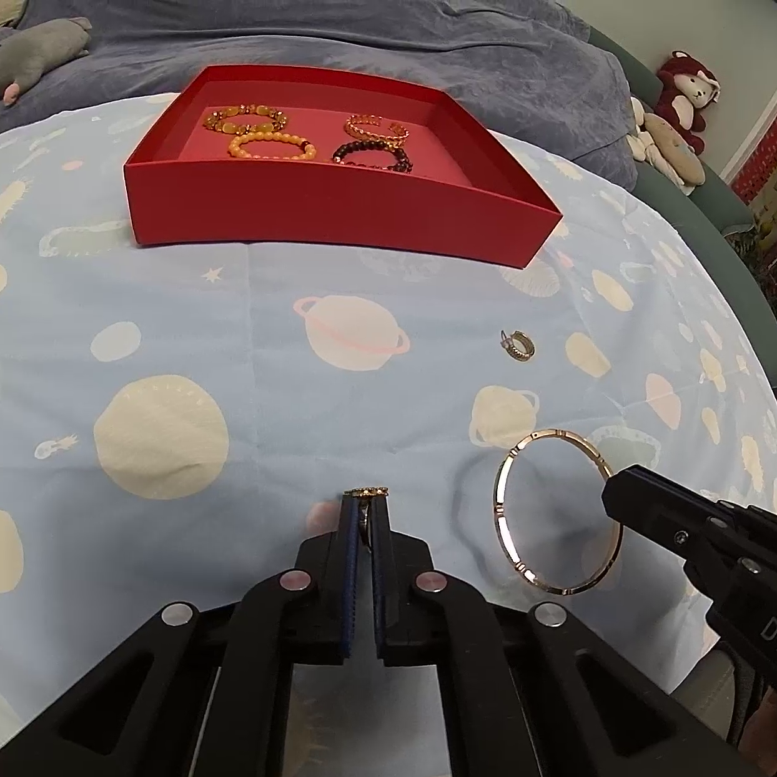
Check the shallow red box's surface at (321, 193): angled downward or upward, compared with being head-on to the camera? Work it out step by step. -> Normal (right, down, forward): [0.18, 0.87, -0.46]
Result: Down.
